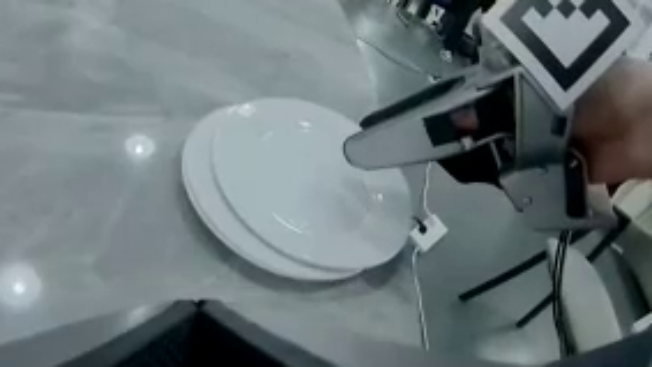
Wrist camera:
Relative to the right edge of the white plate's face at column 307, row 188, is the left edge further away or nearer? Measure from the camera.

nearer

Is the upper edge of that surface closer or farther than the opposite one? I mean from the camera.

farther

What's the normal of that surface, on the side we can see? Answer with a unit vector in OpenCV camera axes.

(0.48, -0.59, -0.65)

